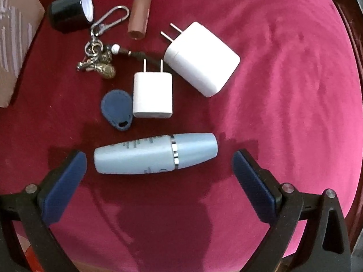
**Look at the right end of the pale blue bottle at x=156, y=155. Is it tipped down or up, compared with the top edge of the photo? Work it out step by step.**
Ends: right x=217, y=143; left x=94, y=163
Result: Up.

